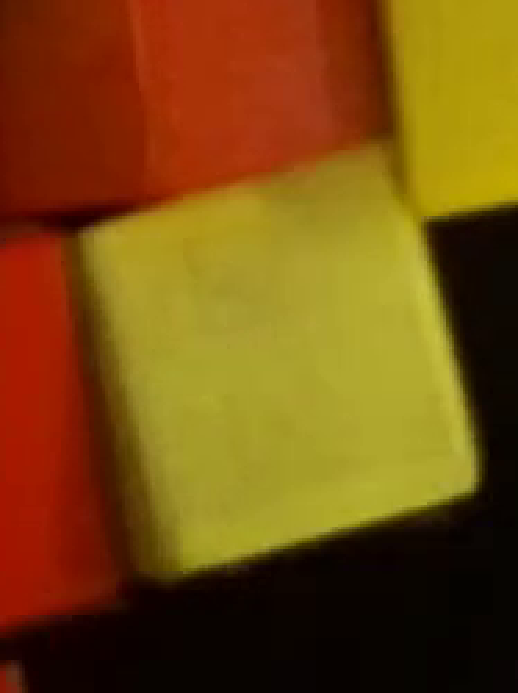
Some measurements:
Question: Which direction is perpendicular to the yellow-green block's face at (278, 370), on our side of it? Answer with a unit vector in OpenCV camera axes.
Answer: [0.16, -0.09, -0.98]

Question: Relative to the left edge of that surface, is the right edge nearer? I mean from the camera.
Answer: no

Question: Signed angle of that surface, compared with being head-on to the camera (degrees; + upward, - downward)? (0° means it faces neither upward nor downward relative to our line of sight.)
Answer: 5

